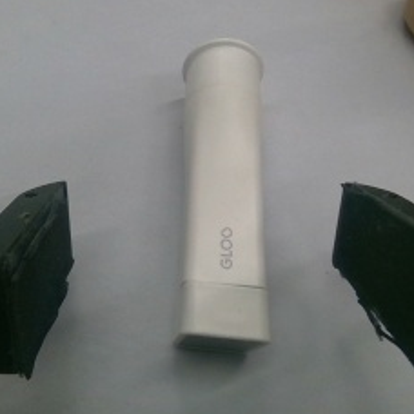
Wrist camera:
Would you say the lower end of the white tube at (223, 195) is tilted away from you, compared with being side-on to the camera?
no
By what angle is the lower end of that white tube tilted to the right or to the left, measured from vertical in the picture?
0 deg
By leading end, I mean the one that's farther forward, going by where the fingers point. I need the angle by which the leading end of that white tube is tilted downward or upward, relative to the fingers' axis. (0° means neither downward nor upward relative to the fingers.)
44 deg up
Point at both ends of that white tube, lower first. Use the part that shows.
(223, 349) and (224, 40)
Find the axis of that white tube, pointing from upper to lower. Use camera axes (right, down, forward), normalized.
(-0.02, 0.88, -0.47)
